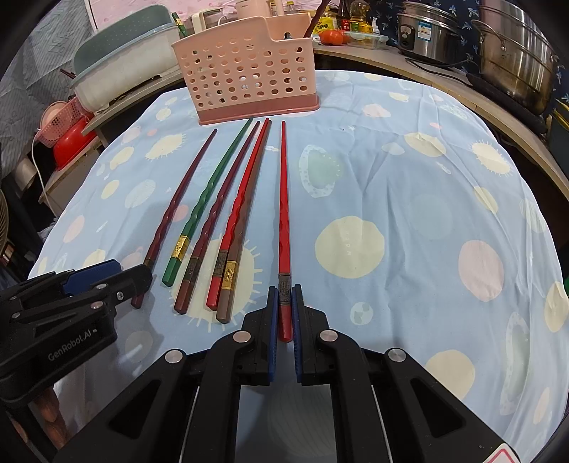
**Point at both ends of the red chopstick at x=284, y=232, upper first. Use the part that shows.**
x=283, y=121 and x=285, y=342

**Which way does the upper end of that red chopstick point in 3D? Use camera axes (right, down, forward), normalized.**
(-0.01, -0.79, 0.61)

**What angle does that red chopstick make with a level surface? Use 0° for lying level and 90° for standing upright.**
2°

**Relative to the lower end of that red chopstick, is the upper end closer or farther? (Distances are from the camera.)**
farther

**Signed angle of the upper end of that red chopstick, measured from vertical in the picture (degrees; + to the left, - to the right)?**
1

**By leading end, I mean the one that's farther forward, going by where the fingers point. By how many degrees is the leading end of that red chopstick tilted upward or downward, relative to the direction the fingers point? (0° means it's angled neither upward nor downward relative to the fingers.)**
40° up

